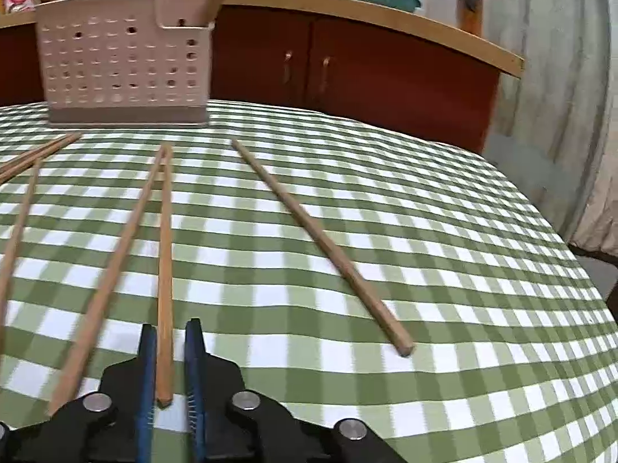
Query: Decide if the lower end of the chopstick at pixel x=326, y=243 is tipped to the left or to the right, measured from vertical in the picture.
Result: Right
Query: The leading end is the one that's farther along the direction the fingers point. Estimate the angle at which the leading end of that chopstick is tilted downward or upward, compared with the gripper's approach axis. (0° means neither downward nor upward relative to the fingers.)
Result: 22° up
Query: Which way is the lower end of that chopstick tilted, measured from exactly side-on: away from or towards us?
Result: Towards
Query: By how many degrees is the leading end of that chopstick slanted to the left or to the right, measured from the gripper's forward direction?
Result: 10° left
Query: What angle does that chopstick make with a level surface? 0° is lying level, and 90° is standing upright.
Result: 1°
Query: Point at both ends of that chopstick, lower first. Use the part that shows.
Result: x=409, y=354 and x=231, y=140
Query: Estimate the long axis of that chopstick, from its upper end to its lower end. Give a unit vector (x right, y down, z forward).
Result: x=0.47, y=0.55, z=-0.69
